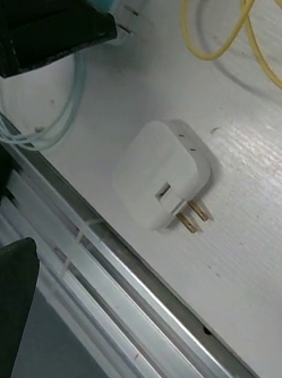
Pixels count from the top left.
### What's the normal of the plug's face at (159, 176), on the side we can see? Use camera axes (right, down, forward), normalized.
x=-0.65, y=0.07, z=-0.76

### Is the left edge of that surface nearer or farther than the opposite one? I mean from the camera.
Farther

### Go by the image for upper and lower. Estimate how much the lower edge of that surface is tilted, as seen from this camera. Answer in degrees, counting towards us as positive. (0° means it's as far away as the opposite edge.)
-4

